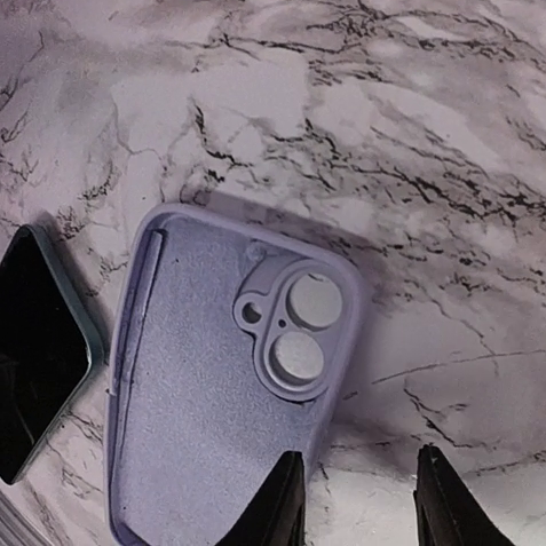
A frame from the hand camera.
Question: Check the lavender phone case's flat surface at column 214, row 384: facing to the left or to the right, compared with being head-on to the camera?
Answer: Left

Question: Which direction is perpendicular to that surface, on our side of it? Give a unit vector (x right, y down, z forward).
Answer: x=-0.34, y=0.06, z=-0.94

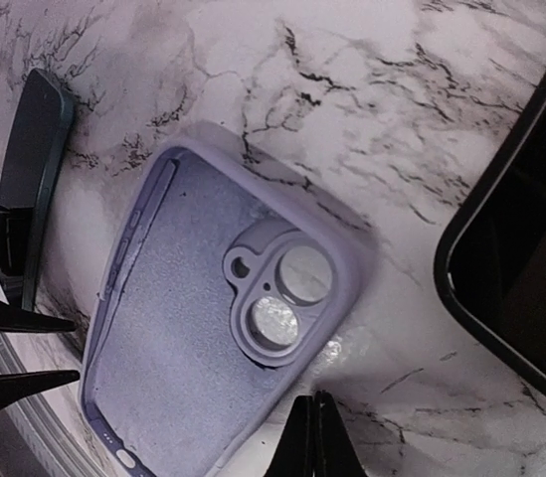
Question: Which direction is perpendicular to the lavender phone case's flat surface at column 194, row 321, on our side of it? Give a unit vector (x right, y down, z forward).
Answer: x=-0.44, y=0.06, z=-0.89

